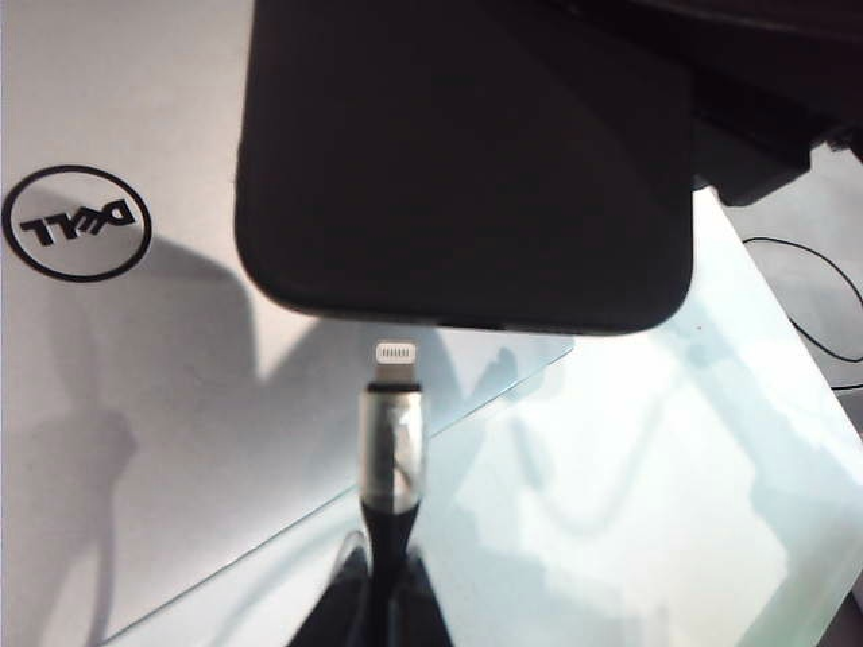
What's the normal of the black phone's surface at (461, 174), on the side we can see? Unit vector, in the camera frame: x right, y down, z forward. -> x=0.19, y=-0.09, z=-0.98
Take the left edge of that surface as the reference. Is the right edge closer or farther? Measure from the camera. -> Farther.
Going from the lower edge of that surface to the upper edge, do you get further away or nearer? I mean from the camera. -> Further away.
